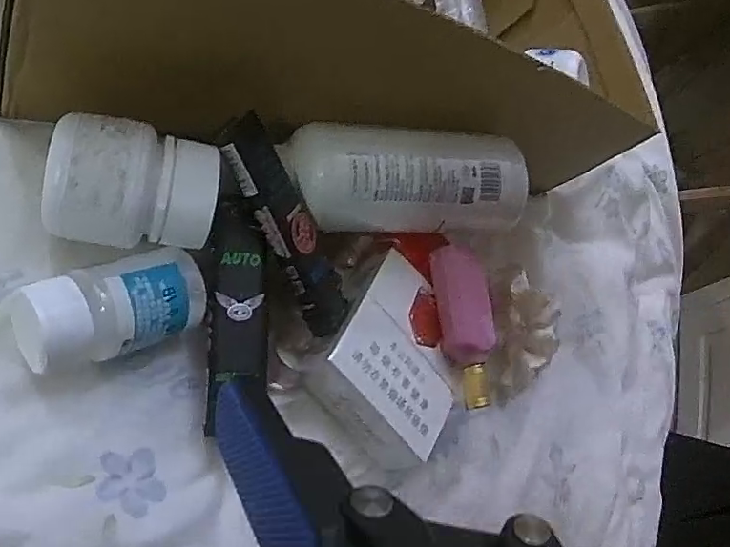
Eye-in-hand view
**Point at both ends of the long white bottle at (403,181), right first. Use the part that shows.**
(527,191) and (277,172)

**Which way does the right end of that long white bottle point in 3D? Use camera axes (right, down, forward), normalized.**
x=0.93, y=0.03, z=0.37

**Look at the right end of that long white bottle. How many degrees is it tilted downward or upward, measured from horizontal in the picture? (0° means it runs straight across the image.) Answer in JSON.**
{"direction": "down", "degrees": 4}

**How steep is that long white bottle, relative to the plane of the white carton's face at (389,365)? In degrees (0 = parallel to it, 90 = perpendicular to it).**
19°.

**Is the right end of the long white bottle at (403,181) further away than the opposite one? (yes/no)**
Yes.

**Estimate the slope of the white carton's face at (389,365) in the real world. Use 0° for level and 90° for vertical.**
3°.

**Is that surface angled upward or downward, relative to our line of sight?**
Up.

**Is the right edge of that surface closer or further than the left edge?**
Further.

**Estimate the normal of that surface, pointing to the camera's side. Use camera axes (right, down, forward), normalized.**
x=0.63, y=-0.33, z=-0.70

